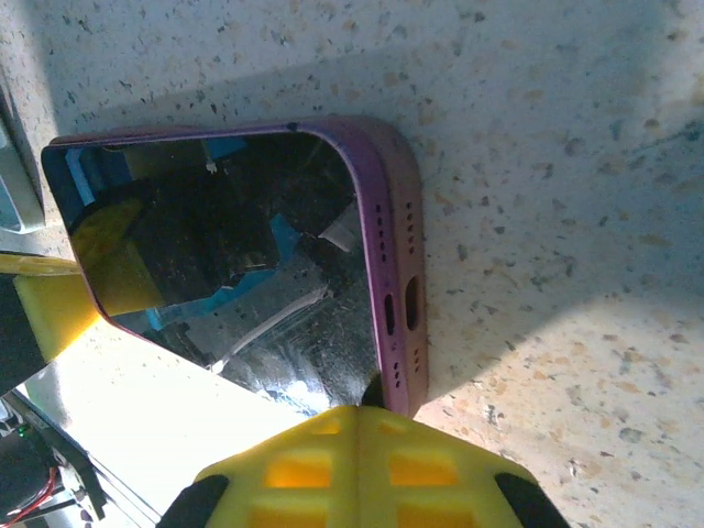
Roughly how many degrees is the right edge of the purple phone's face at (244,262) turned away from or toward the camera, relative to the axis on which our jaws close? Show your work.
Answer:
Normal (right, down, forward): (-0.58, 0.30, -0.76)
Line between the fingertips: (1.00, -0.01, -0.01)
Result: 35° toward
